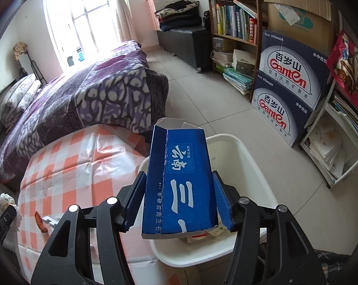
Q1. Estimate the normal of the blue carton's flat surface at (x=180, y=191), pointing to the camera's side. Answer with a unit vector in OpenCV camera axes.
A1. x=0.06, y=-0.63, z=-0.78

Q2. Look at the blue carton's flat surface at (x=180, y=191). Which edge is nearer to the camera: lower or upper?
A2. lower

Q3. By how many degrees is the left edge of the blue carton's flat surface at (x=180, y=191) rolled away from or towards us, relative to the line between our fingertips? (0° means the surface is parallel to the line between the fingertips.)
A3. towards by 3°

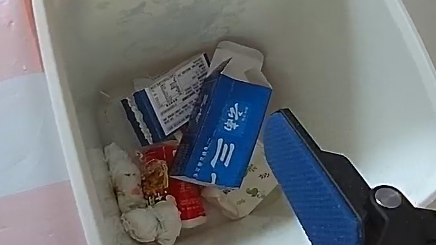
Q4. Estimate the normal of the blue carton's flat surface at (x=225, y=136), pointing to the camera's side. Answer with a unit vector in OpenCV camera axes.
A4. x=-0.05, y=-0.24, z=-0.97

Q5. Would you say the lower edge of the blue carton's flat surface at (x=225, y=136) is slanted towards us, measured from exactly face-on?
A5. yep

